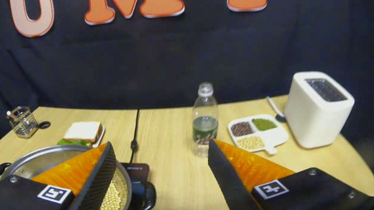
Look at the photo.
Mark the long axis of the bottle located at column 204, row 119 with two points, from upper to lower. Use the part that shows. column 207, row 82 and column 199, row 156
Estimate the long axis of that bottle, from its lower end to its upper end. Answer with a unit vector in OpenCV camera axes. [0.03, -0.91, -0.41]
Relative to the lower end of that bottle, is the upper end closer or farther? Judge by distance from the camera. Closer
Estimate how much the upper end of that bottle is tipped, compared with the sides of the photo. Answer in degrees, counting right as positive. 6
